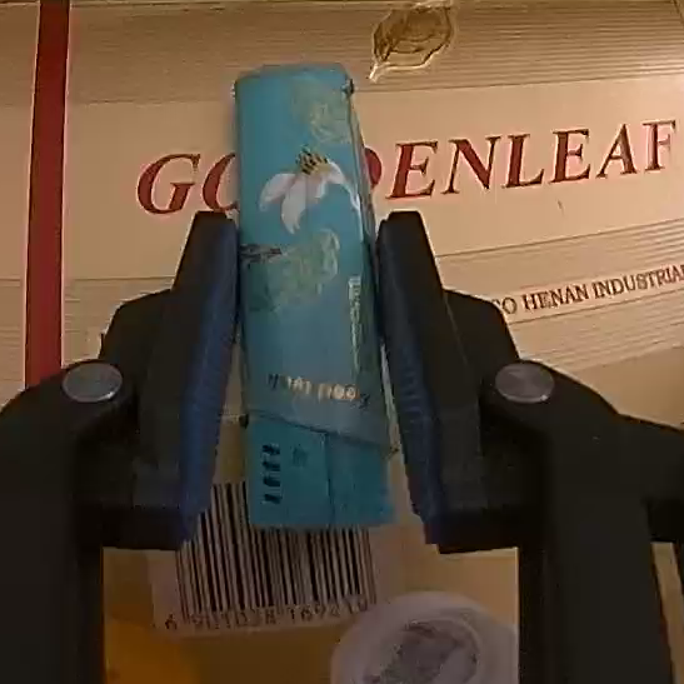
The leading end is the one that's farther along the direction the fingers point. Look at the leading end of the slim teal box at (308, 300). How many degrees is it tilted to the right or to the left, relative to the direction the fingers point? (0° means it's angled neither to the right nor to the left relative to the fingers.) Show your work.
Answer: Ends: upper (296, 64); lower (321, 533)
Axis, lower to upper (right, down, forward): [-0.07, -0.96, 0.26]
Fingers: [-0.05, -0.62, 0.79]
Result: 3° left
